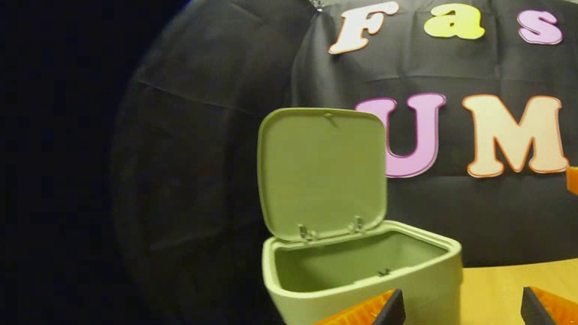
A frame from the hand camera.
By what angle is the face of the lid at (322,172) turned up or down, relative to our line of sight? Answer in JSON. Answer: {"direction": "down", "degrees": 8}
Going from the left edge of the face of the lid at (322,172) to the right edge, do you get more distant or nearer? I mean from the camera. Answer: more distant
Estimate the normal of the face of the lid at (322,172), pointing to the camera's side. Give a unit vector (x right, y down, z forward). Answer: x=0.13, y=0.08, z=-0.99
